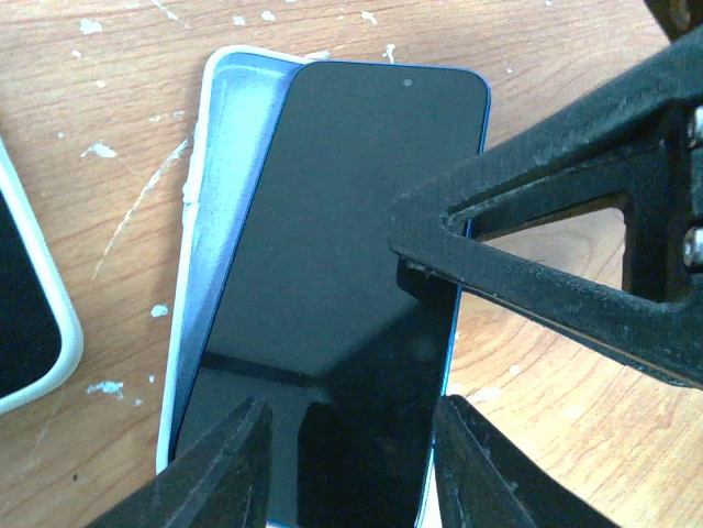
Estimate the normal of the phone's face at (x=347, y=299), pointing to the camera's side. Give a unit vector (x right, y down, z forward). [-0.12, -0.36, -0.93]
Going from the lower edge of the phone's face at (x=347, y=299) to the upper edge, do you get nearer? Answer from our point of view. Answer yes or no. No
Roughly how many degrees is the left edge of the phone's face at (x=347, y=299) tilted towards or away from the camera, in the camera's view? Away by 7°
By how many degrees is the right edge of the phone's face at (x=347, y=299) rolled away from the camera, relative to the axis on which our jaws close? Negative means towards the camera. -6
